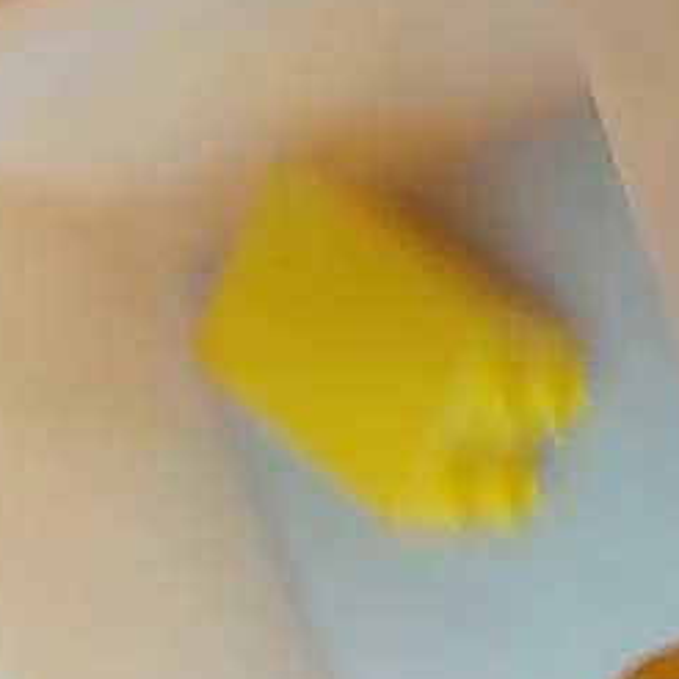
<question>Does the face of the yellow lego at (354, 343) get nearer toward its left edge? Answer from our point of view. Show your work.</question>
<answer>Normal (right, down, forward): [-0.45, 0.00, -0.89]
Result: Nope.</answer>
